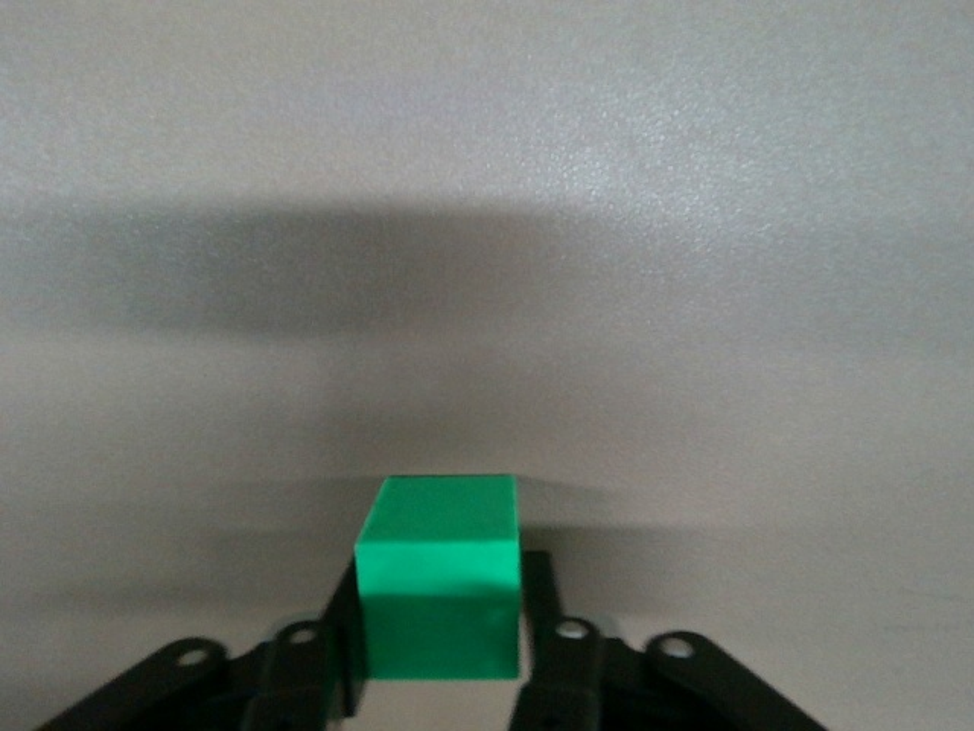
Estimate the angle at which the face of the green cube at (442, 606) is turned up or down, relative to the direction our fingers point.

down by 2 degrees

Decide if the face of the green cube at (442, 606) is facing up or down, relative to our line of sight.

down

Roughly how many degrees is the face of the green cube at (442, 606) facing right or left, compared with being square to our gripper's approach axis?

left by 2 degrees

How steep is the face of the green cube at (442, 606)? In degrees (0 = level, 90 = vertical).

5 degrees

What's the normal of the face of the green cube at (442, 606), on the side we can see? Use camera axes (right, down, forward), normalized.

[-0.04, 0.15, -0.99]

